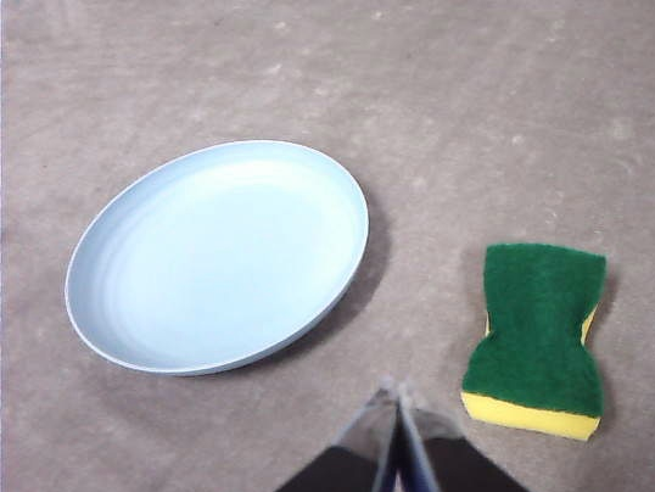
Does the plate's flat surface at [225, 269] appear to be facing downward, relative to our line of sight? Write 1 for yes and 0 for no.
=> 0
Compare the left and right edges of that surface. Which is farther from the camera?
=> left
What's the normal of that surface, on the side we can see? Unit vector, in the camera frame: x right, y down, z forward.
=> x=-0.22, y=-0.65, z=-0.73
